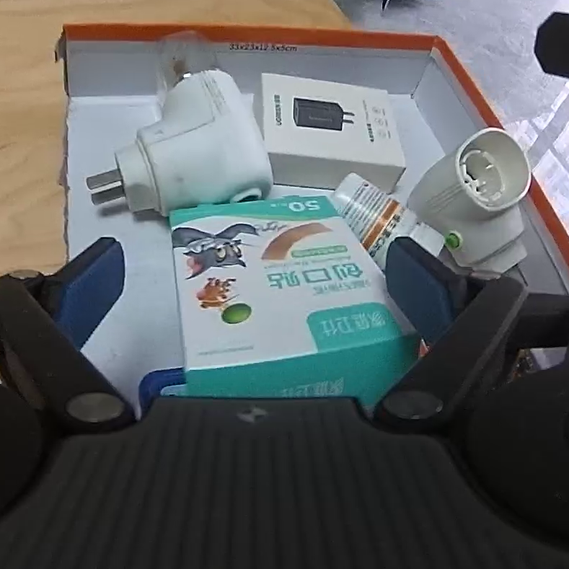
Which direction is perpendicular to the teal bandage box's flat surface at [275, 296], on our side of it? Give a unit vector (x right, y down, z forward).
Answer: [-0.02, -0.80, -0.59]
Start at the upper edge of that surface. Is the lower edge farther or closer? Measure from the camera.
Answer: closer
